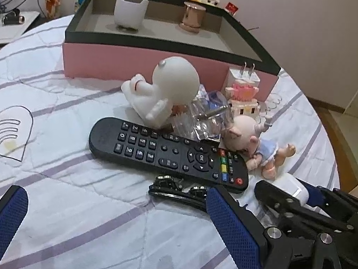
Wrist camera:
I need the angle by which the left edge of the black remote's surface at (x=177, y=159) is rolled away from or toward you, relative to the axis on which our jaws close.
Toward me by 7°.

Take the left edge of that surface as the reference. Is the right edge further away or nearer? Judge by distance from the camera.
Further away.

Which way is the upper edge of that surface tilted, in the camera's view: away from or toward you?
Away from me.

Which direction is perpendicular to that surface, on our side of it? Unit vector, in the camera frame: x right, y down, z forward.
(0.34, -0.65, -0.68)

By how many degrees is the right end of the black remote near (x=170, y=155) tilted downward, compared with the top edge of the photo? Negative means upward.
15

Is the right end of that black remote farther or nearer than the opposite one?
Farther.

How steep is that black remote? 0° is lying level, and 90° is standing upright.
2°.

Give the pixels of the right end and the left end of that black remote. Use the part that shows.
(x=250, y=175) and (x=90, y=132)

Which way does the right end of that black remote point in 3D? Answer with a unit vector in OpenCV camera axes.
(0.94, 0.26, 0.22)

